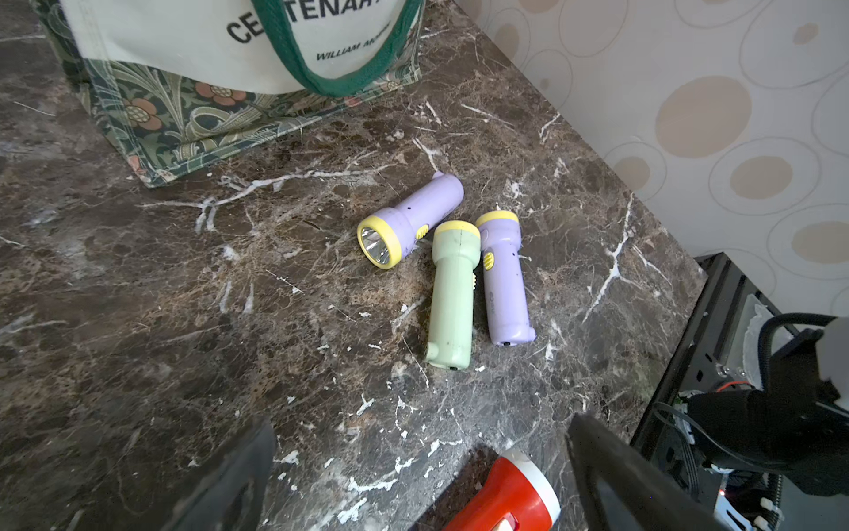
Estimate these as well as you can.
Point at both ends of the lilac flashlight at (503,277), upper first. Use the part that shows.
(498,210) and (508,345)
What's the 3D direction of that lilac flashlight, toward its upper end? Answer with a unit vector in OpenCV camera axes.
(0.02, -0.93, 0.36)
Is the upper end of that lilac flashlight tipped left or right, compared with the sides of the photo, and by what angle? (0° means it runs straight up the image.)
4 degrees left
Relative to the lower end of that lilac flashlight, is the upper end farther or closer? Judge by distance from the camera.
farther
